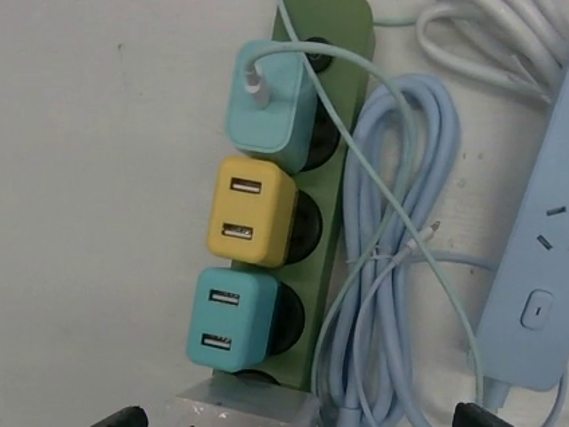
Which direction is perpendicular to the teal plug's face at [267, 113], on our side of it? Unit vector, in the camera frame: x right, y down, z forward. x=-0.18, y=-0.15, z=-0.97
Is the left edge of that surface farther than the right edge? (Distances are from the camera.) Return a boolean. true
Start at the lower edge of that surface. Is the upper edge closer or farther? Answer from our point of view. farther
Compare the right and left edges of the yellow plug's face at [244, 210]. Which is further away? the left edge
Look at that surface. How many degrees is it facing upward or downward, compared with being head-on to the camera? upward by 9 degrees
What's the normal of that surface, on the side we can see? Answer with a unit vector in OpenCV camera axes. x=-0.21, y=-0.14, z=-0.97
